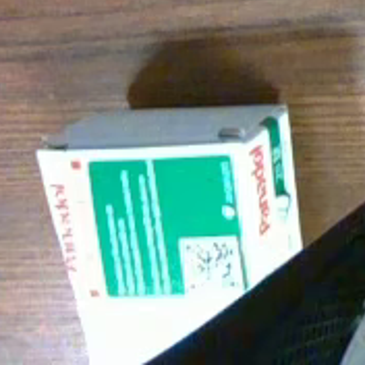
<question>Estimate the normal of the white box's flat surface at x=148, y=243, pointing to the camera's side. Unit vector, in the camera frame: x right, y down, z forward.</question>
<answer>[-0.54, 0.34, -0.77]</answer>
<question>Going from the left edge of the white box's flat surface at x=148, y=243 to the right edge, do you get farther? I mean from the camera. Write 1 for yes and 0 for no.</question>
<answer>0</answer>
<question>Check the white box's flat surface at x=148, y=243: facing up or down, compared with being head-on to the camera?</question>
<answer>Down</answer>
